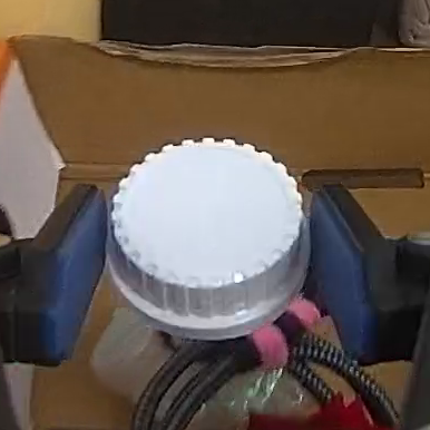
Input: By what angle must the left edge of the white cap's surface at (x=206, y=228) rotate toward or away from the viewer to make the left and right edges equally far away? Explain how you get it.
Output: Normal (right, down, forward): [-0.03, -0.57, -0.82]
Result: Turn it toward the viewer by 3°.
